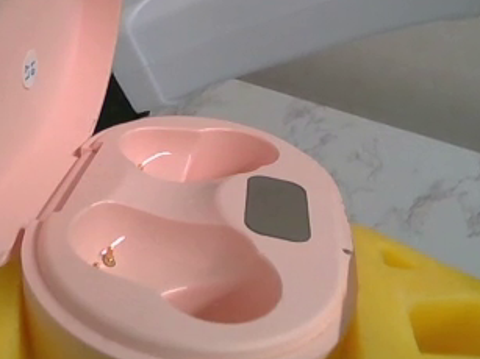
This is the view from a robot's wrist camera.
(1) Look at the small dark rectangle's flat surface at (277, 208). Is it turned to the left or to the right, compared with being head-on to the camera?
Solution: Right
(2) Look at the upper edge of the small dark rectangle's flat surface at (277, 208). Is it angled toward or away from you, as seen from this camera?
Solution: Away
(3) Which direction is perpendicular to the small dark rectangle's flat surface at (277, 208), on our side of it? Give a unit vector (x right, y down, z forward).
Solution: [0.19, -0.87, -0.45]
